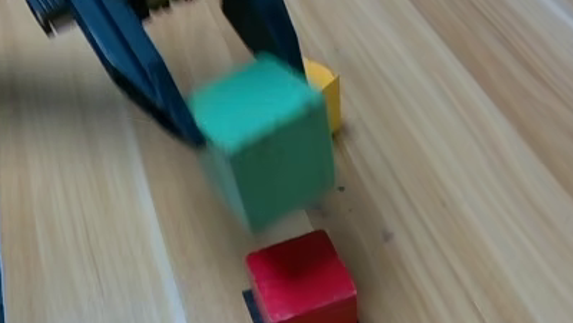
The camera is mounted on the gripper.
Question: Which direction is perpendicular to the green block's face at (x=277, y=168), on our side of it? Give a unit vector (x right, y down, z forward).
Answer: (0.51, 0.48, -0.71)

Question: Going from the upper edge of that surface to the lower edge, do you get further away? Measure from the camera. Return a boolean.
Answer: True

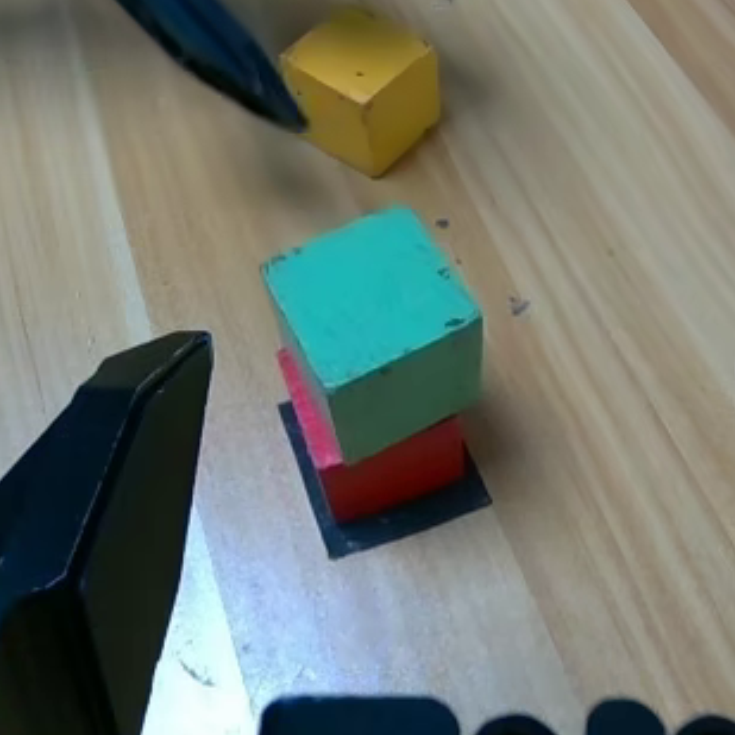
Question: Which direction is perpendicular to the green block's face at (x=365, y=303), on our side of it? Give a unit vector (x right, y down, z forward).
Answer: (-0.09, -0.53, -0.84)

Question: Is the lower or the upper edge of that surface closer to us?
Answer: Lower

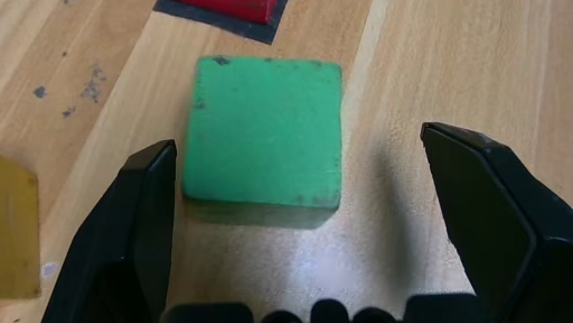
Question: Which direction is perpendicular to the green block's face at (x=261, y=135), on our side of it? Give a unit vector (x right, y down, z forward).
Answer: (0.07, -0.25, -0.97)

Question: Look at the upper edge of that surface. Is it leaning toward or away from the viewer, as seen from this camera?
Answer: Away

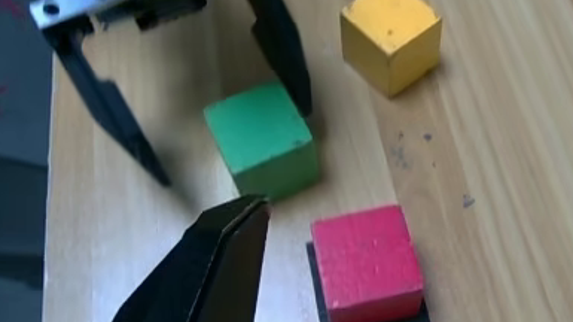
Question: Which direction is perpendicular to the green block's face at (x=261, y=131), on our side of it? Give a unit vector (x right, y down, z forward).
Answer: (-0.11, -0.53, -0.84)

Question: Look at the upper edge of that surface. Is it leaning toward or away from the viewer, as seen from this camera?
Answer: Away

